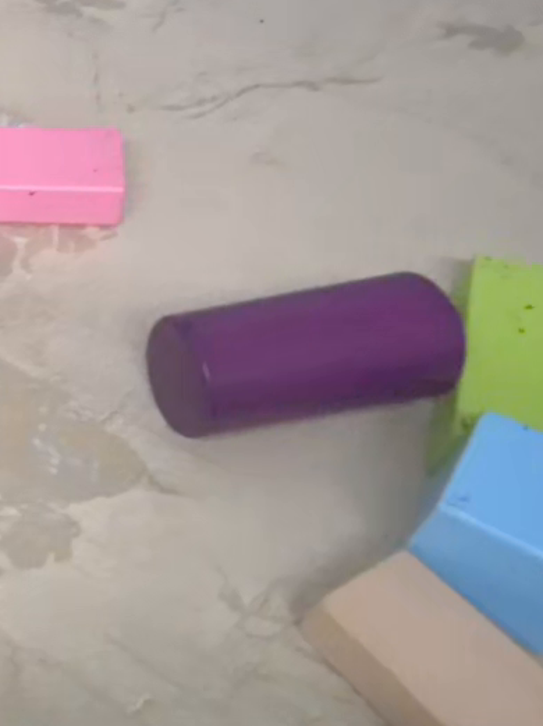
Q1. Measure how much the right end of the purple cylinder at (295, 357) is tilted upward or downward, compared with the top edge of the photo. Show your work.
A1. Ends: right (464, 324); left (151, 386)
Result: 11° up

